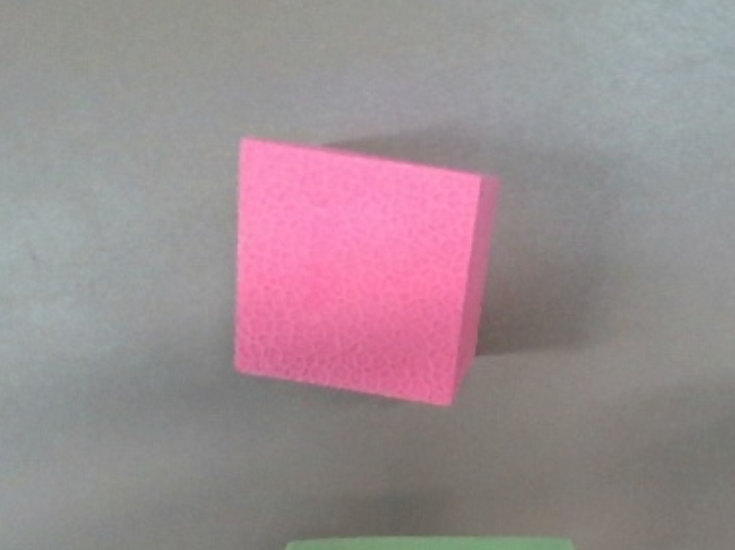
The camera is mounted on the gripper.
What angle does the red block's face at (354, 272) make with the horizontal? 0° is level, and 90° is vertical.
1°
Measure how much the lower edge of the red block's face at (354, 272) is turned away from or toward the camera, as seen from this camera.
away from the camera by 7°
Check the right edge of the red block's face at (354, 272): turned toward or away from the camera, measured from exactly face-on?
toward the camera
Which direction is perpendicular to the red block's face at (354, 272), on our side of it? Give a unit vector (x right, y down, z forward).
x=-0.21, y=0.12, z=-0.97
